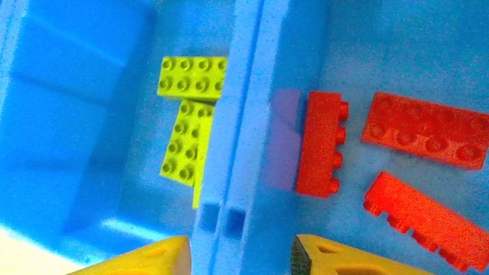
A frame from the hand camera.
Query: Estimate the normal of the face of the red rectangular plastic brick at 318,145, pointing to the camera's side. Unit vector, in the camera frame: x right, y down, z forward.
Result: x=-0.27, y=-0.12, z=-0.95
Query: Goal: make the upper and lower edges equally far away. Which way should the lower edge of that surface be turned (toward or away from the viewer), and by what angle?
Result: Turn it away from the viewer by 5 degrees.
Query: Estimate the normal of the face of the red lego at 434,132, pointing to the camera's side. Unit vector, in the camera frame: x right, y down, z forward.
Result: x=-0.35, y=-0.08, z=-0.93
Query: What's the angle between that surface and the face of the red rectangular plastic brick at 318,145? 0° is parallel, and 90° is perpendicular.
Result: 5 degrees.
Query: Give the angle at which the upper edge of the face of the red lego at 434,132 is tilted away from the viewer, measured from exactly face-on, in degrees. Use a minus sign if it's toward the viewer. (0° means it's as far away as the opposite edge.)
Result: 6
